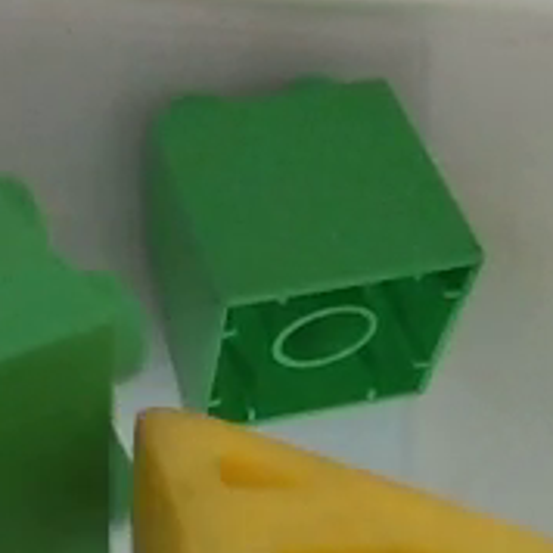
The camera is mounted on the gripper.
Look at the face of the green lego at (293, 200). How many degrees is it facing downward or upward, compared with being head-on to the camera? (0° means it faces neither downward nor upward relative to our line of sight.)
28 deg upward
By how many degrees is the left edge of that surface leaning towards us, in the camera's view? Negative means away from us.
7
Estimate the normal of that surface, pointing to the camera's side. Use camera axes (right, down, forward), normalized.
(0.09, -0.41, -0.91)
